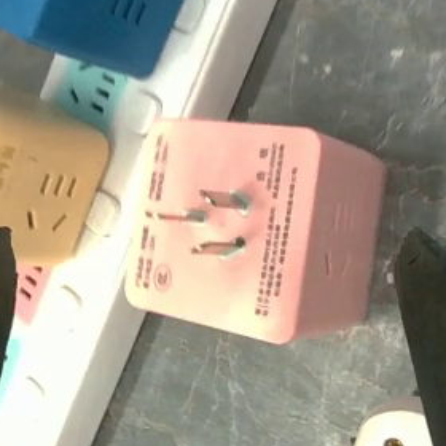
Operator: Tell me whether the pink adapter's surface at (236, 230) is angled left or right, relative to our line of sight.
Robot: left
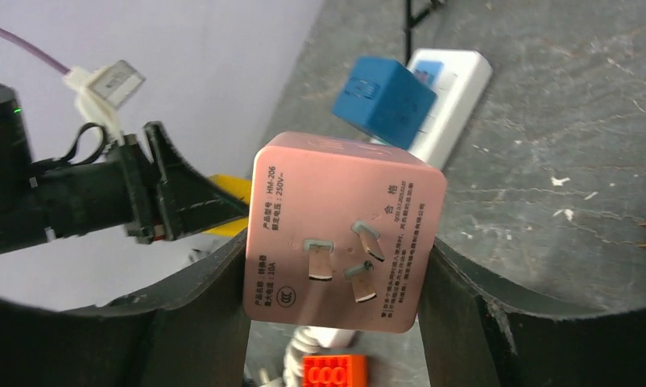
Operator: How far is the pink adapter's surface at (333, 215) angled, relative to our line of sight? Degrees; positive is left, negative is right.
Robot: -2
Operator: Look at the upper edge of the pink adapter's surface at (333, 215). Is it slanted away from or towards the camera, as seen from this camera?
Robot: towards the camera
